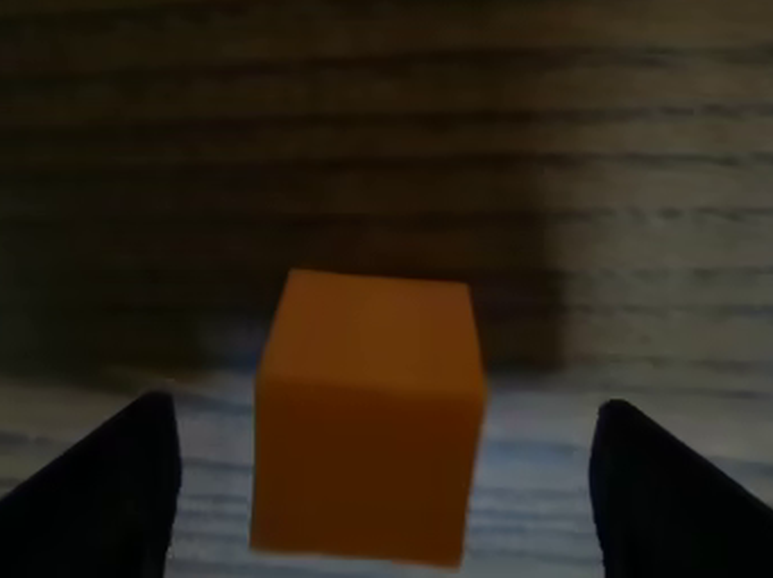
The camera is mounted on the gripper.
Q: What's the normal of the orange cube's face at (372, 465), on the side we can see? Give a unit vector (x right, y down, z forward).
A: x=0.00, y=0.40, z=-0.92
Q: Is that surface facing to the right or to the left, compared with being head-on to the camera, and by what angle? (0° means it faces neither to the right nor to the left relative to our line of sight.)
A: To the left by 1 degree.
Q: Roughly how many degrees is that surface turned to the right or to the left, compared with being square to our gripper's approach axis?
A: To the right by 3 degrees.
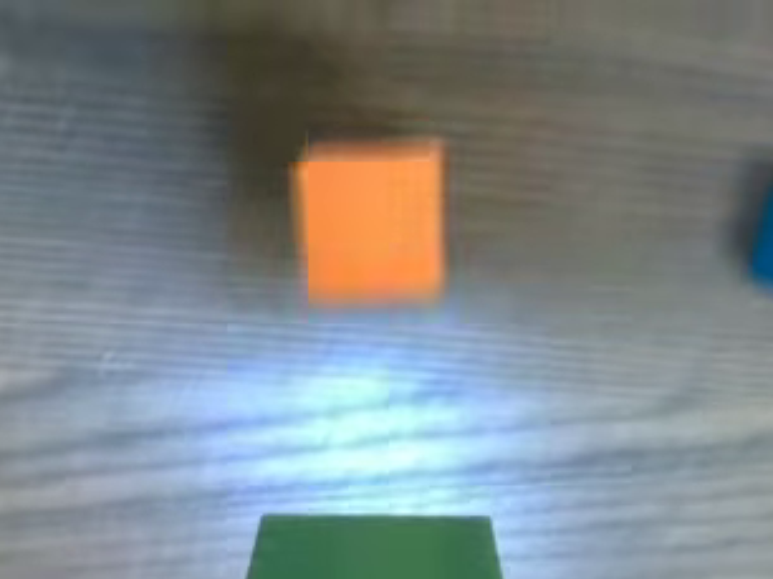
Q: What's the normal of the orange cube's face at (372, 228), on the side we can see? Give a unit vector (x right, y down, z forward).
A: x=0.04, y=0.26, z=-0.96
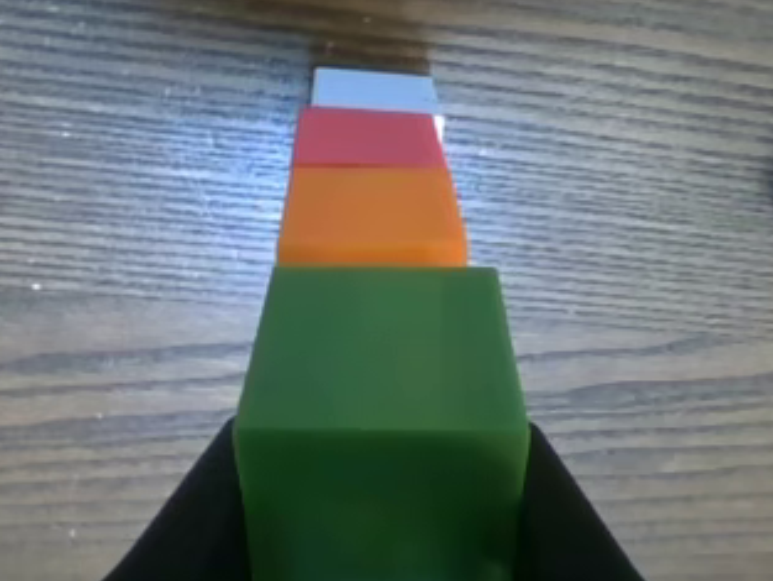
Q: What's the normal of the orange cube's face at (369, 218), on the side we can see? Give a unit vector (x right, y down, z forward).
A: x=-0.02, y=-0.81, z=-0.59
